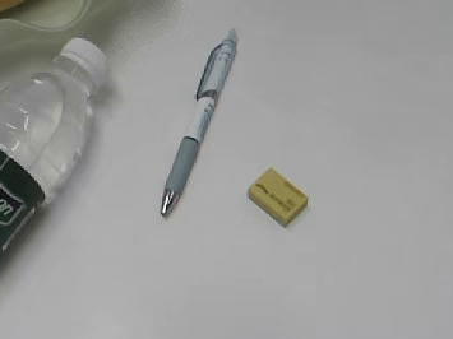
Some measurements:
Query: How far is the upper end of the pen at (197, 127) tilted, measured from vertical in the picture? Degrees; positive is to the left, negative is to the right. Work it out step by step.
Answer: Ends: upper (232, 29); lower (165, 217)
Result: -20
